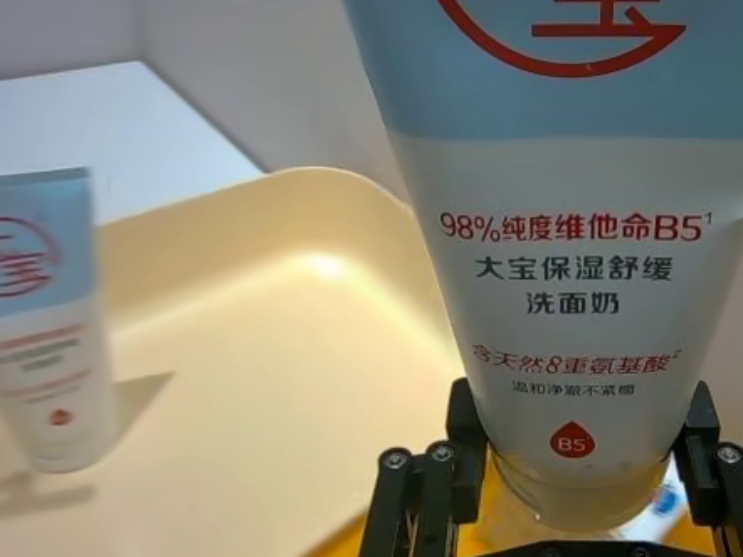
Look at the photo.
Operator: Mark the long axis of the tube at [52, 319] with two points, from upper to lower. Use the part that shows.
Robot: [39, 168] and [66, 471]
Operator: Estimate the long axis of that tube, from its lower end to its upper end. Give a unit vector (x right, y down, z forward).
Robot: (0.15, -0.84, -0.51)
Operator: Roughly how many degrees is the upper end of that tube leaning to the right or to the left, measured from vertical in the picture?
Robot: To the left by 5 degrees.
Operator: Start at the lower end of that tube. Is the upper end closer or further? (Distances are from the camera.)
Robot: Closer.
